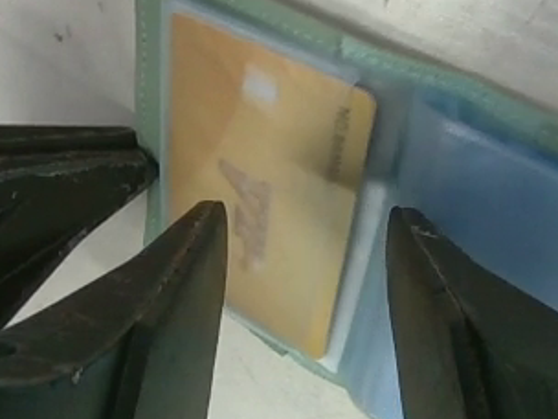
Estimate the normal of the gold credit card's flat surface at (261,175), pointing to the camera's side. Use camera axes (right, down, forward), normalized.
x=-0.58, y=0.48, z=-0.66
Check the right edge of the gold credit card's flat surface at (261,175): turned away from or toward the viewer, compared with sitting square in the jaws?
toward the viewer
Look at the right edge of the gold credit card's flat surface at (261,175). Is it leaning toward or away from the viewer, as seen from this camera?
toward the viewer
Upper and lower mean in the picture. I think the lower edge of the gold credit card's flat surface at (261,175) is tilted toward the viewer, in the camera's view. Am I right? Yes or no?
no
